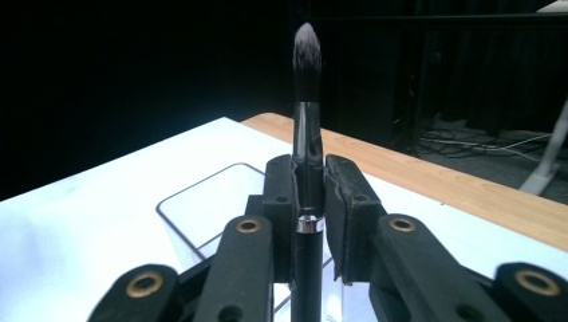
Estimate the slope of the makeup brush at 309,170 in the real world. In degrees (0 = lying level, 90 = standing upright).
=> 66°
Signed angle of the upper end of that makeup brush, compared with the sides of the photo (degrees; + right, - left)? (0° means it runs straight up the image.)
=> 0
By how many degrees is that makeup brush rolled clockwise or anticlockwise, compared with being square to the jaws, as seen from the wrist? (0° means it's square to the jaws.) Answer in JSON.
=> {"direction": "anticlockwise", "degrees": 1}
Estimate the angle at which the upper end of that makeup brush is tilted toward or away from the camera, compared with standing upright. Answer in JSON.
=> {"direction": "away", "degrees": 24}
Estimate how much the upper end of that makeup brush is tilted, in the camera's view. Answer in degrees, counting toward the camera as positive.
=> 9
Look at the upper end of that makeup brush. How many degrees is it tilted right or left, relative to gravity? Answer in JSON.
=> {"direction": "right", "degrees": 1}
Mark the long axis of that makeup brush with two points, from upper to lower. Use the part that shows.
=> 308,23 and 309,321
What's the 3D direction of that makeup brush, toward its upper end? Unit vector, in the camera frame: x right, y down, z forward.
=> (-0.01, -1.00, -0.10)
